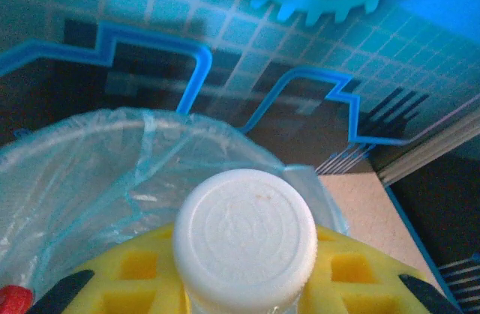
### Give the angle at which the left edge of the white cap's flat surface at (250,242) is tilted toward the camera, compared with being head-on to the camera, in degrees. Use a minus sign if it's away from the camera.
5

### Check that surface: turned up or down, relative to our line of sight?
up

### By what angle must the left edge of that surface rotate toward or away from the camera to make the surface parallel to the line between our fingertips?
turn it away from the camera by 4°

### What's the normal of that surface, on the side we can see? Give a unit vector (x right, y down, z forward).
(0.05, -0.54, -0.84)

